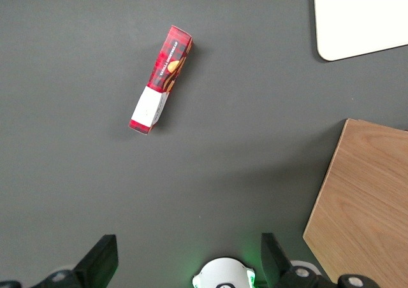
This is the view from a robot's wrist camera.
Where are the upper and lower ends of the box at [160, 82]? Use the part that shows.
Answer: [182, 30] and [139, 131]
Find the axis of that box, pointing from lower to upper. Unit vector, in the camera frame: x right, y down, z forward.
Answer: [0.44, -0.87, -0.21]
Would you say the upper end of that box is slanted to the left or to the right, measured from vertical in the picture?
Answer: Right.
